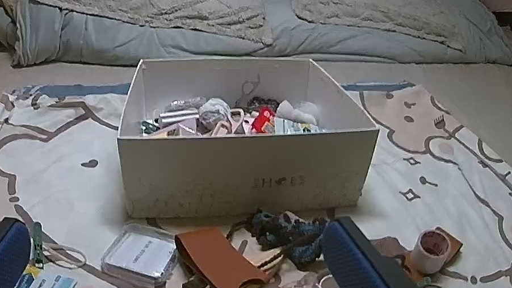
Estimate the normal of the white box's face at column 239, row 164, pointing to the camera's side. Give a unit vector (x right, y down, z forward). [0.20, 0.53, -0.82]
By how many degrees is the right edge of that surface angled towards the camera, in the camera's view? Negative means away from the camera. -11
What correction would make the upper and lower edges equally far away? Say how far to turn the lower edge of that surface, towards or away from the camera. Turn it towards the camera by 36°
